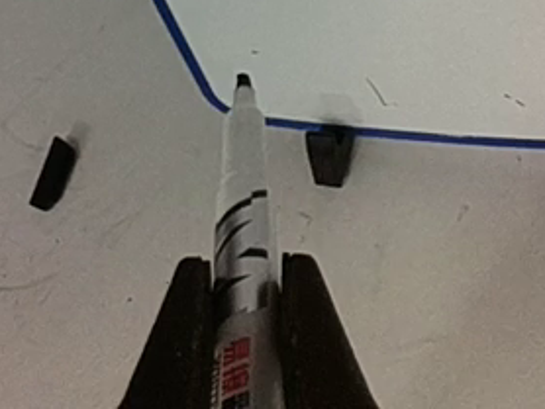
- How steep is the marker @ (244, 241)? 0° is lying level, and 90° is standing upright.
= 30 deg
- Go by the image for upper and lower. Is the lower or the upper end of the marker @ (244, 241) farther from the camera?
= the upper end
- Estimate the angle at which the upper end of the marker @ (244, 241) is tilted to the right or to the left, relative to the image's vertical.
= 1 deg to the right
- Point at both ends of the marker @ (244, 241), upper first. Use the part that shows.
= (246, 75) and (242, 408)
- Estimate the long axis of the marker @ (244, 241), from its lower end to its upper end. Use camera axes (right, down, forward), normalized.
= (-0.03, -0.65, 0.76)
